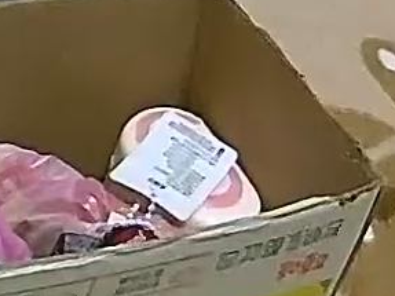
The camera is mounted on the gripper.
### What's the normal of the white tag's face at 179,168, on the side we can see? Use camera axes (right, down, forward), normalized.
[0.24, -0.74, -0.62]

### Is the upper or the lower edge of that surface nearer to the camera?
Lower.

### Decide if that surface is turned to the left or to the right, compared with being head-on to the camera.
Right.

